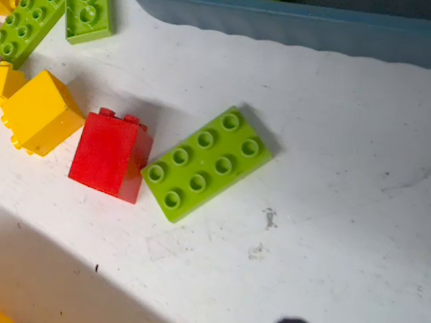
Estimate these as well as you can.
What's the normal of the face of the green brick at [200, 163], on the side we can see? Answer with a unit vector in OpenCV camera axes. x=-0.12, y=-0.19, z=-0.97
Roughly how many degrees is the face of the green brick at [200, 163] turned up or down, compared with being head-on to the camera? 11° up
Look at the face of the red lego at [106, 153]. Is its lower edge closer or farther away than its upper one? closer
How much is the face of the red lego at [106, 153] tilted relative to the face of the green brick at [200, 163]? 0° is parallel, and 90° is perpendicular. 0°
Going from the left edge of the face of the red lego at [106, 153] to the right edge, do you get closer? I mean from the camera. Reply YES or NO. YES
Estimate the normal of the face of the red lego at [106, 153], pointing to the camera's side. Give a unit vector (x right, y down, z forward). x=-0.12, y=-0.19, z=-0.97
